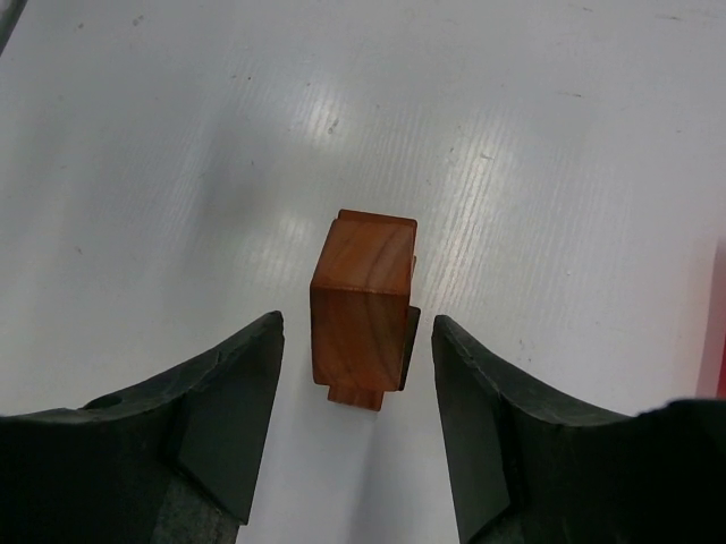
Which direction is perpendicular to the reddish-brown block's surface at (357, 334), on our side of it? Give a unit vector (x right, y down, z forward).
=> x=-0.11, y=0.51, z=-0.85
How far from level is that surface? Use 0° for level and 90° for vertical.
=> 41 degrees
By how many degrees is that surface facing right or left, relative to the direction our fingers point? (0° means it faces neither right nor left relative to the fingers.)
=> left by 5 degrees
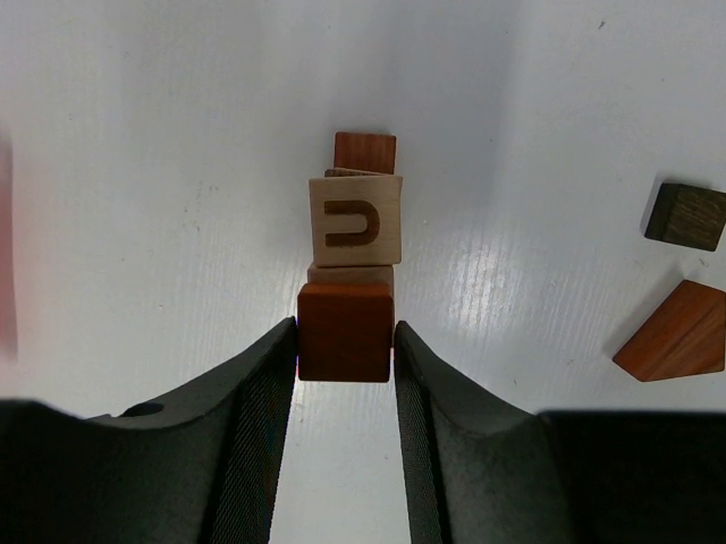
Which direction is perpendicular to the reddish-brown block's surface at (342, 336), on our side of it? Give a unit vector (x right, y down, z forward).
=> x=-0.03, y=0.18, z=-0.98
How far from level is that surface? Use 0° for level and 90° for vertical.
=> 3 degrees
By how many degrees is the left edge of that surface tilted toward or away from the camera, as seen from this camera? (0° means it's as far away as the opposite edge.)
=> away by 5 degrees
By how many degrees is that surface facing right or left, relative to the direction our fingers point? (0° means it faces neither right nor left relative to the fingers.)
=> left by 2 degrees
